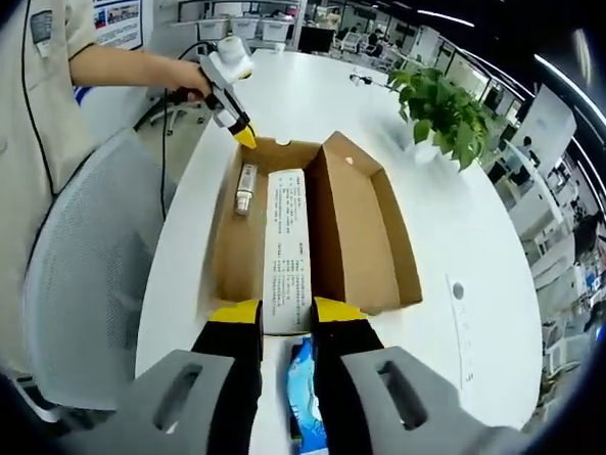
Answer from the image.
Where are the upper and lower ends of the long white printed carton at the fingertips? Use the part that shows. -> column 287, row 169 and column 287, row 336
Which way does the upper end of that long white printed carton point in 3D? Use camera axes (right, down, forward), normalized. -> (-0.05, -0.85, 0.53)
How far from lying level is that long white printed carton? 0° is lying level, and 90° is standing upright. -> 0 degrees
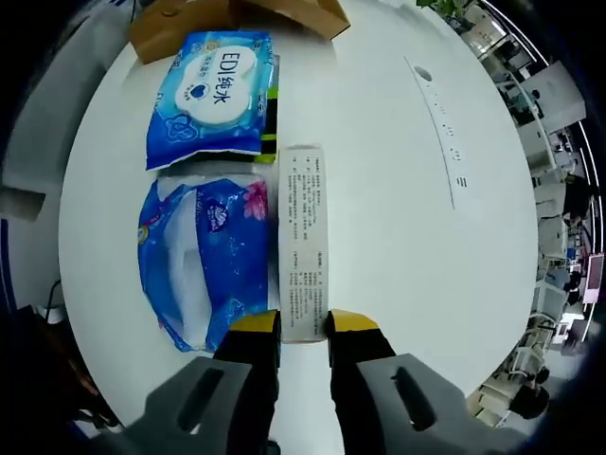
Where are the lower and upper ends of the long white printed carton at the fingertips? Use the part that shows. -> column 305, row 343 and column 301, row 145
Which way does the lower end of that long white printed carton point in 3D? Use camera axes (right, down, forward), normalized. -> (0.02, 1.00, -0.06)
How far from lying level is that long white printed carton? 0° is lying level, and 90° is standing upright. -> 1 degree
